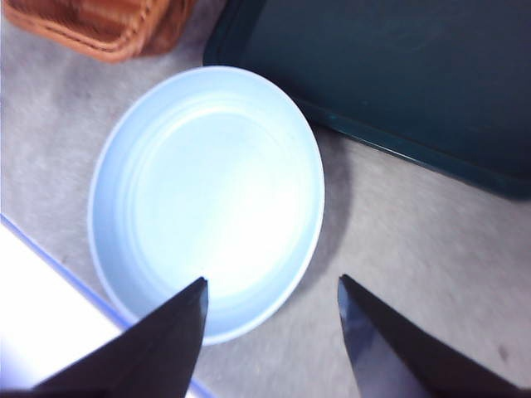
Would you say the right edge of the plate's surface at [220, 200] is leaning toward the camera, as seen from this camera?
Yes

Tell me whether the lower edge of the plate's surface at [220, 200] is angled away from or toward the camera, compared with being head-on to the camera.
Toward

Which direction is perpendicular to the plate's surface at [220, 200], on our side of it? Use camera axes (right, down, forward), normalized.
x=-0.41, y=-0.16, z=-0.90

